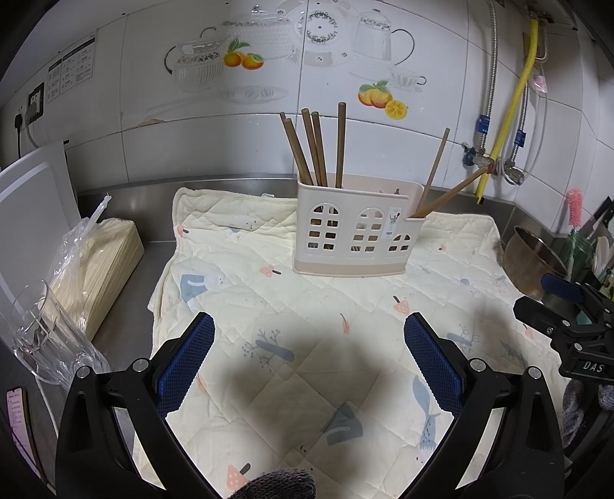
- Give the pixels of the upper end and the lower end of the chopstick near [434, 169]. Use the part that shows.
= [448, 127] and [417, 211]
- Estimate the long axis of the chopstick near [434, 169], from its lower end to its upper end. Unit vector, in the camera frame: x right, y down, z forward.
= (0.26, -0.85, -0.46)
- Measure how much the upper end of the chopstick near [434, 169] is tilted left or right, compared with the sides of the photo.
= 20° right
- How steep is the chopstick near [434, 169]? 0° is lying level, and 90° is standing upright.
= 77°
